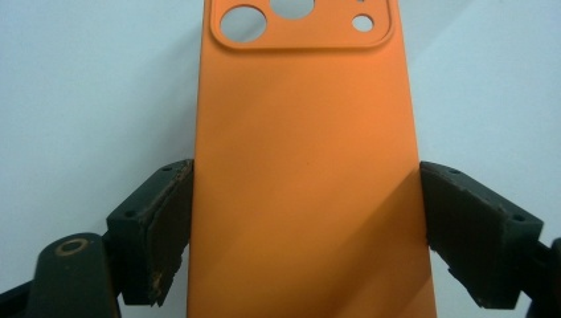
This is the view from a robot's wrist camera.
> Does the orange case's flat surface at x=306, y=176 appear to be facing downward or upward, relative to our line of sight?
upward
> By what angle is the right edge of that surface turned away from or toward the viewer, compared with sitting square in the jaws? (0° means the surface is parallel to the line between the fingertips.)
0°
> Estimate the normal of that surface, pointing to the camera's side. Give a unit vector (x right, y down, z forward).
x=0.00, y=-0.21, z=-0.98
